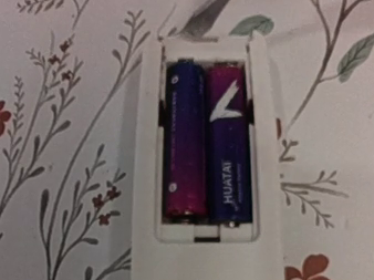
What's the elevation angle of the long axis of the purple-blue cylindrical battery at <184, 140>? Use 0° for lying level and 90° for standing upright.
8°
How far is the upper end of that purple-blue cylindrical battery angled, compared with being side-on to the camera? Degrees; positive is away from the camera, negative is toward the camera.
27
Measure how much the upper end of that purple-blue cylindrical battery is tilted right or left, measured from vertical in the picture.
1° right
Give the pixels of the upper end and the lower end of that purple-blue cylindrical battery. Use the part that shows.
<186, 60> and <183, 220>
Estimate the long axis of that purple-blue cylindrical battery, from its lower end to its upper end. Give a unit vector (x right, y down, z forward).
x=0.01, y=-0.90, z=0.43
